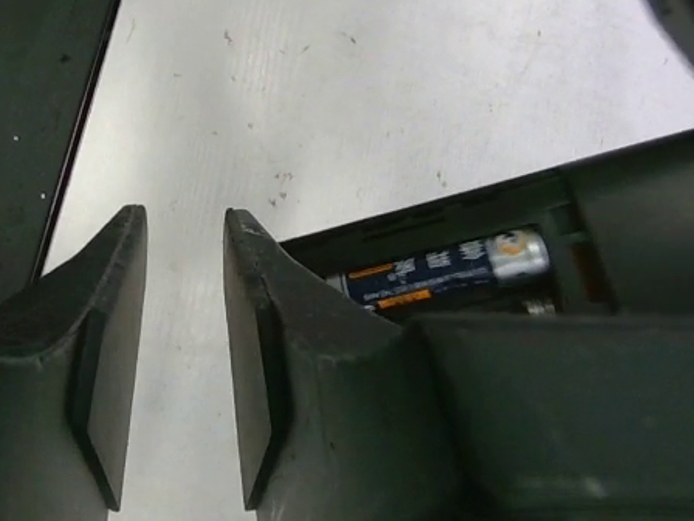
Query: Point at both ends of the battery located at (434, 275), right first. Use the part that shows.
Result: (546, 250) and (331, 297)
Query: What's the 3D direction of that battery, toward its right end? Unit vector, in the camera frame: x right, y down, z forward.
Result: (0.94, -0.25, -0.24)
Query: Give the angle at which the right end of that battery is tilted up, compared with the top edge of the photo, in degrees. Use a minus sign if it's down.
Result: 13
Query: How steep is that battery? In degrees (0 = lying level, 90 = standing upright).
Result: 37°.
